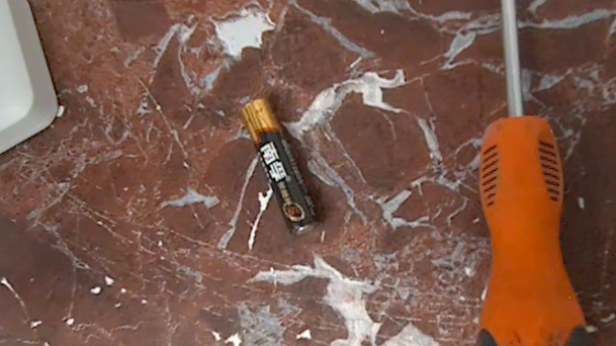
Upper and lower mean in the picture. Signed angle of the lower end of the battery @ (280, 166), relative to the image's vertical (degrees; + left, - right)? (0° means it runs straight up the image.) -21
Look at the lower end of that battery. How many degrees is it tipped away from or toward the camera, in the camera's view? 18° toward the camera
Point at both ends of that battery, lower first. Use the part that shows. (305, 231) and (254, 99)
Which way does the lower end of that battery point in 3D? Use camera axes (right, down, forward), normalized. x=0.37, y=0.88, z=-0.28
